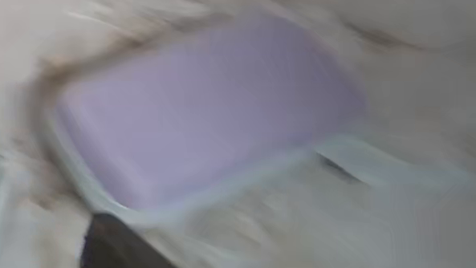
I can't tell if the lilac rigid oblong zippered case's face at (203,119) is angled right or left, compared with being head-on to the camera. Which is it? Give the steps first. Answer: Normal (right, down, forward): [0.47, -0.53, -0.70]
Result: Right.
